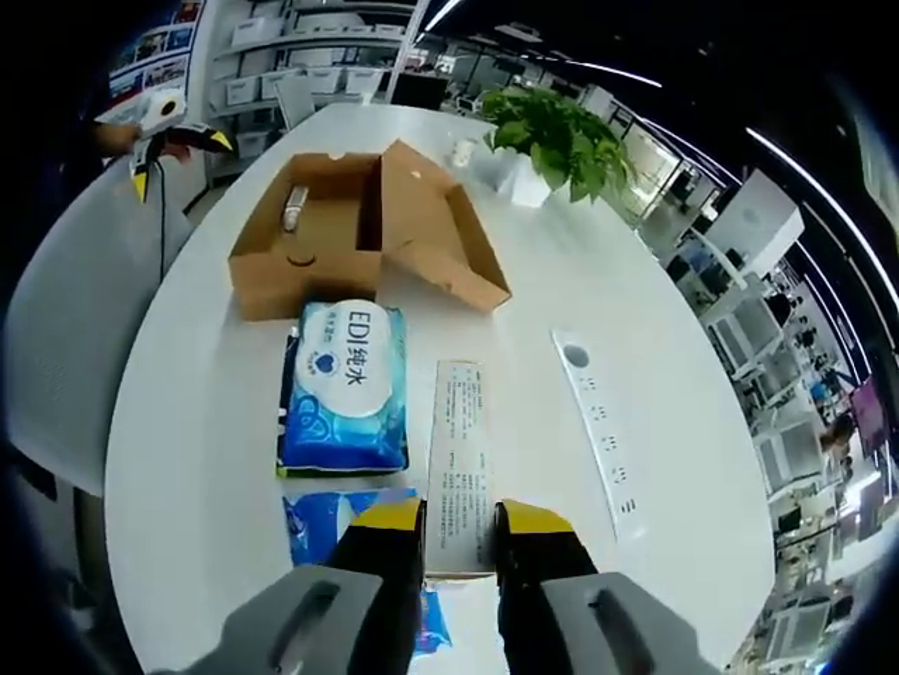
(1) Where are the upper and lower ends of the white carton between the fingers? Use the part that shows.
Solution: (461, 360) and (460, 579)
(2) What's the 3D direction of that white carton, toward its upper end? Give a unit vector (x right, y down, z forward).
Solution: x=0.04, y=-0.60, z=0.80
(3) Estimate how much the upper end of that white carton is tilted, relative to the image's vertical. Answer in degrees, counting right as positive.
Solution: 0
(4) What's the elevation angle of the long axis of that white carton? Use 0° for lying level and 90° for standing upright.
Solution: 14 deg
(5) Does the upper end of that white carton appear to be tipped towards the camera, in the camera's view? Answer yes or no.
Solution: No
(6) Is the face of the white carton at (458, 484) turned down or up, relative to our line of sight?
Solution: Up
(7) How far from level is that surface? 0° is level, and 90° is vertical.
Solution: 18 deg
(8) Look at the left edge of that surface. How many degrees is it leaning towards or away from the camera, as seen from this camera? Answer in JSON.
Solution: {"direction": "towards", "degrees": 6}
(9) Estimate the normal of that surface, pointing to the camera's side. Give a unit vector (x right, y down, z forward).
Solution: x=0.08, y=-0.80, z=-0.60
